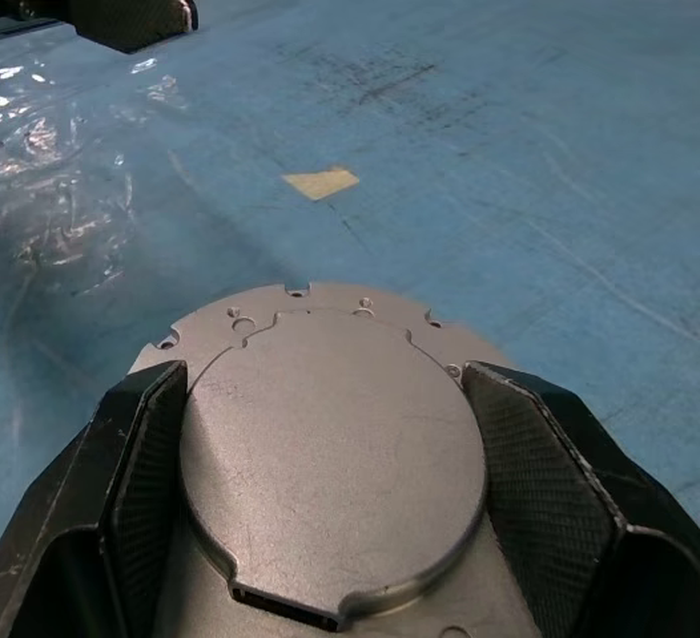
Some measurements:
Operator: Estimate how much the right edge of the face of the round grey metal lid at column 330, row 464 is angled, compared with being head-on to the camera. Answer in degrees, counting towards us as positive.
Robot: -5
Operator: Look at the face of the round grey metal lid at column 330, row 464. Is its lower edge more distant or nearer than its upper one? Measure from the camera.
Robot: Nearer.
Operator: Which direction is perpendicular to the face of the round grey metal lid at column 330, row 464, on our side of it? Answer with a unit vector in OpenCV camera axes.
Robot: (0.09, -0.73, -0.68)
